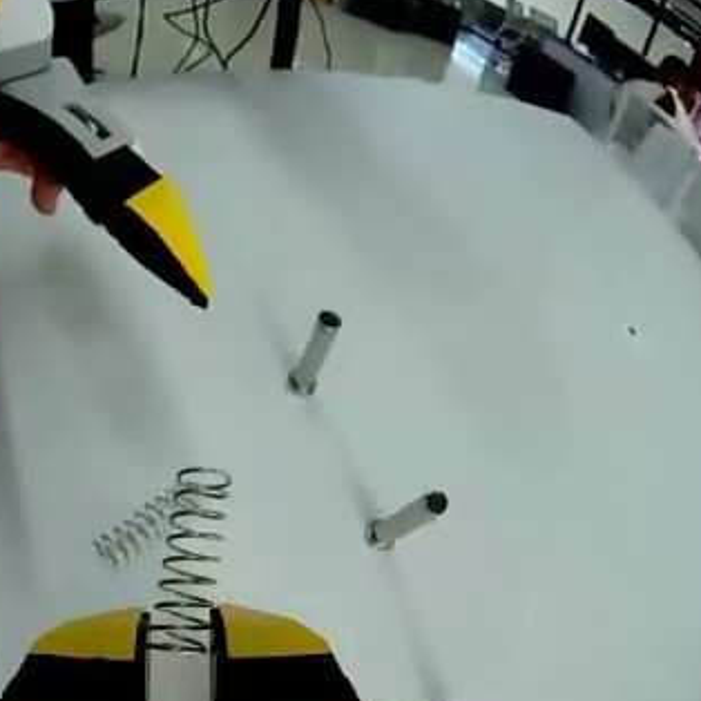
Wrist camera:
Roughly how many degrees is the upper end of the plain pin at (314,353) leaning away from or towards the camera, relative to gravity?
4° towards the camera
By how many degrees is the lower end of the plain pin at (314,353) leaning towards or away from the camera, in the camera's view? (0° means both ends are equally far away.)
55° away from the camera
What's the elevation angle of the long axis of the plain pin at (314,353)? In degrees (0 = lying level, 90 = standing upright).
86°
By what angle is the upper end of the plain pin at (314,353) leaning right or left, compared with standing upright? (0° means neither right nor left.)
0°
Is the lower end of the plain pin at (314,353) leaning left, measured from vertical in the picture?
yep
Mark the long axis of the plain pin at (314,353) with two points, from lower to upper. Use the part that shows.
(295,394) and (333,312)
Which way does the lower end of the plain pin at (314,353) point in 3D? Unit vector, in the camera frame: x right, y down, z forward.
[-0.32, 0.53, 0.78]
